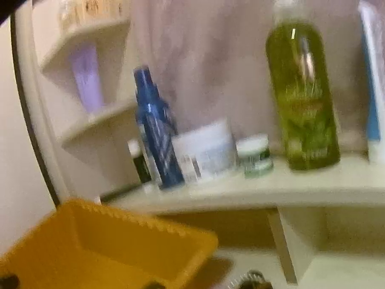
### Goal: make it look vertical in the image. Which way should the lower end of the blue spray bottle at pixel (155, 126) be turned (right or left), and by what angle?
Turn it left by 16°.

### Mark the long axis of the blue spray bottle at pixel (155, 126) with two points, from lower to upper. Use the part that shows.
(174, 186) and (140, 66)

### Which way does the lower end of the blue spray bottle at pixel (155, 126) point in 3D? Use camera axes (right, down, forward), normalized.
[0.32, 0.95, 0.00]

